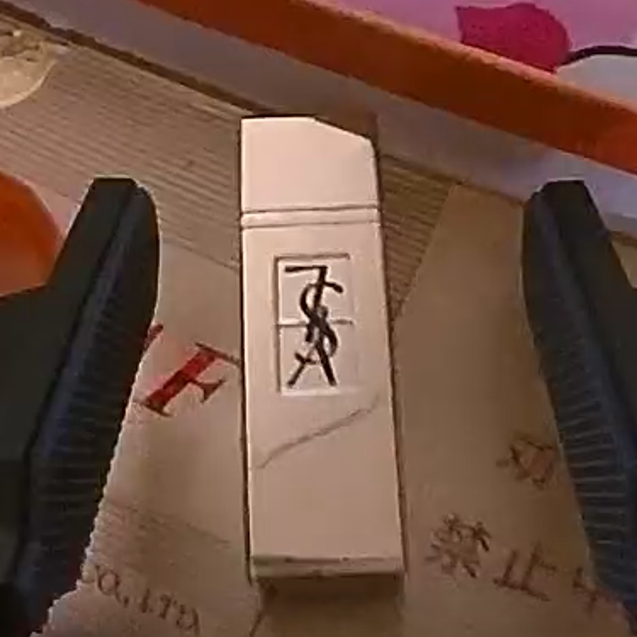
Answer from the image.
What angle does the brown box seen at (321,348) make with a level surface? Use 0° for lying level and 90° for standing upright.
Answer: 3 degrees
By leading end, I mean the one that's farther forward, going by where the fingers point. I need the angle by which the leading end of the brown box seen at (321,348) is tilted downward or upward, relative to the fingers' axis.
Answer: 41 degrees up
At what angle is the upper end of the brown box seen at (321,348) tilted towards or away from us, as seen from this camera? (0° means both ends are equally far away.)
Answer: 12 degrees away
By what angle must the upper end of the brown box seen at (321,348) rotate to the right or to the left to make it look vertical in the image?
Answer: Turn it 2 degrees right
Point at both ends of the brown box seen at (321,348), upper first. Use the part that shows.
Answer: (312,115) and (332,579)
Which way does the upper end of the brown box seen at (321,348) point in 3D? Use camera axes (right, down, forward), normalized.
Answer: [-0.04, -0.97, 0.23]
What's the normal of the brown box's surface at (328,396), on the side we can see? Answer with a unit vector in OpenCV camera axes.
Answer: [0.03, -0.23, -0.97]
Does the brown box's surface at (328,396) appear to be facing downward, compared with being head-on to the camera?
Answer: No
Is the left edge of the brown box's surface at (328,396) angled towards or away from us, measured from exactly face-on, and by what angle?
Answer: 2 degrees towards
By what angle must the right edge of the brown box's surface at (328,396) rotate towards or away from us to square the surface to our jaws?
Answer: Turn it 3 degrees towards us
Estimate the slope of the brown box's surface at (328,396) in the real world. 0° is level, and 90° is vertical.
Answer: 5 degrees
